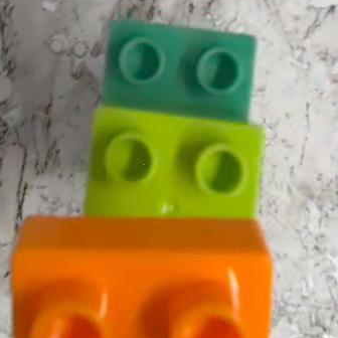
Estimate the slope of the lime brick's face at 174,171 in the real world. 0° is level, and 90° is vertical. 5 degrees
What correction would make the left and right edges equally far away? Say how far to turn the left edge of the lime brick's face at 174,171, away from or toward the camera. turn it away from the camera by 1 degree
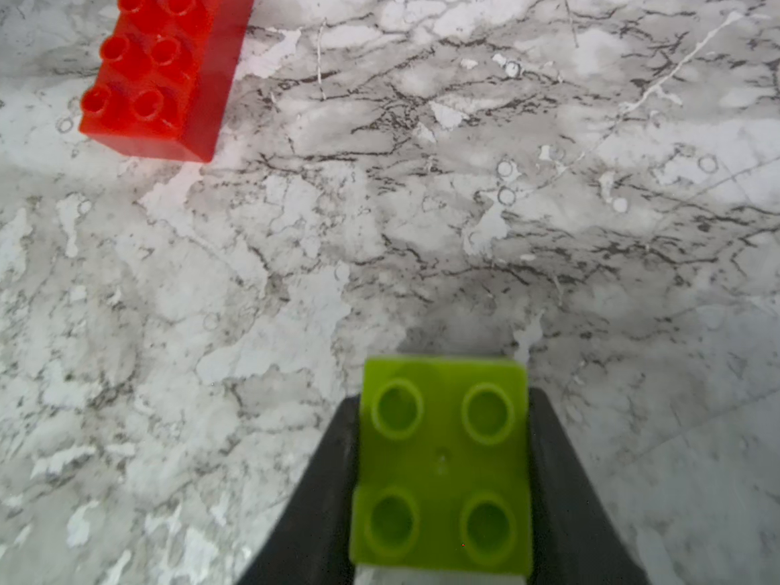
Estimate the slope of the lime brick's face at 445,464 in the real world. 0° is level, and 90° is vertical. 2 degrees
